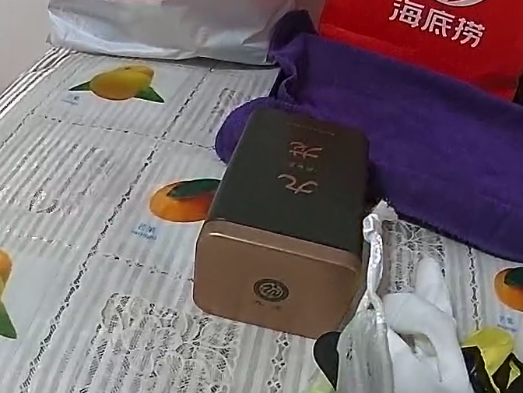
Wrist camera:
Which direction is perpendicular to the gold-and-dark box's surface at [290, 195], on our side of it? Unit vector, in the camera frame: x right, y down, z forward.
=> [0.14, -0.74, -0.66]
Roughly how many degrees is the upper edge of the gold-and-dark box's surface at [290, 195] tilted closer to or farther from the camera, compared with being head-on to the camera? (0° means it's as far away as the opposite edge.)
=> Farther by 48°.
